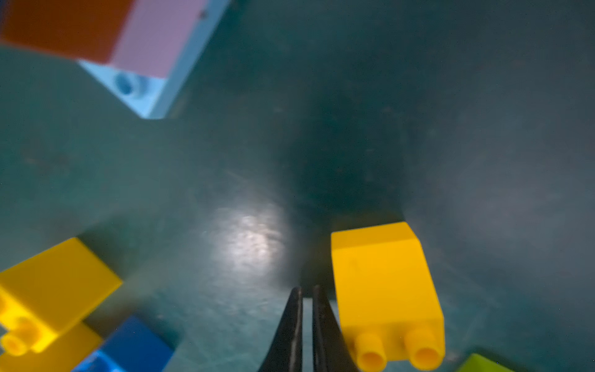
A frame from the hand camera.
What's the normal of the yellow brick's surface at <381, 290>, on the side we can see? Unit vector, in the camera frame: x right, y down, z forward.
x=-0.21, y=-0.56, z=-0.80
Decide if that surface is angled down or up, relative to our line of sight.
Up
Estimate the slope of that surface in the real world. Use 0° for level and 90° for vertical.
51 deg
